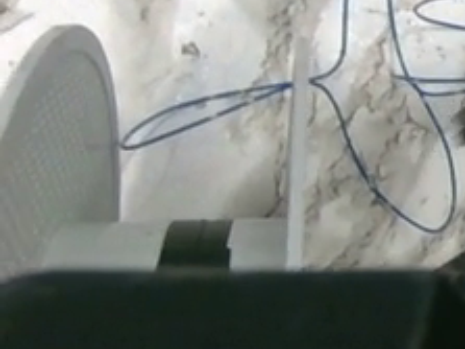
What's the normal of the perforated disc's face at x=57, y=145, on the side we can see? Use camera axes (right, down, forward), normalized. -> x=1.00, y=0.03, z=-0.05
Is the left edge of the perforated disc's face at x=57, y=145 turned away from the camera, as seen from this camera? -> no
